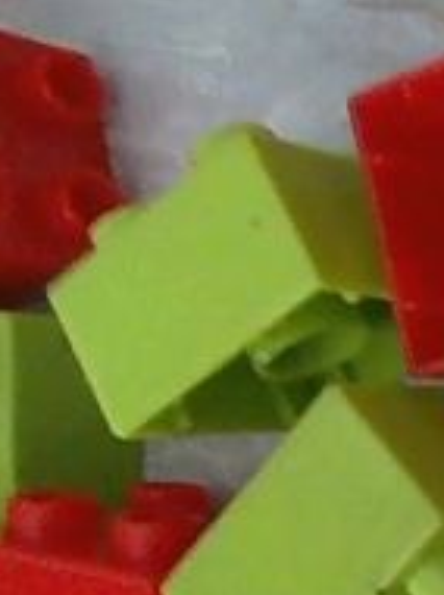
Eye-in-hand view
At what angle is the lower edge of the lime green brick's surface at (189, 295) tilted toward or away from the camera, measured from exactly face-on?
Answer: Toward by 4 degrees
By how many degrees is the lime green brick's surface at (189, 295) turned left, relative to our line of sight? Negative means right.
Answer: 46
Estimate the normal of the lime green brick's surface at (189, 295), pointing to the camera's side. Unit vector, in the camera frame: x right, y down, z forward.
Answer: [-0.71, -0.05, -0.71]
